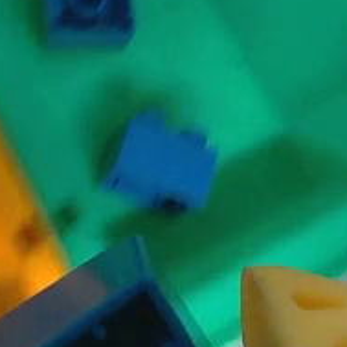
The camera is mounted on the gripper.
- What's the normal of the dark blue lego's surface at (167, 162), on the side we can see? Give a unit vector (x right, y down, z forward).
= [0.29, -0.16, -0.94]
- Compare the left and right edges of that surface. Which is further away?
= Right
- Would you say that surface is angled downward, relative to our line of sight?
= No
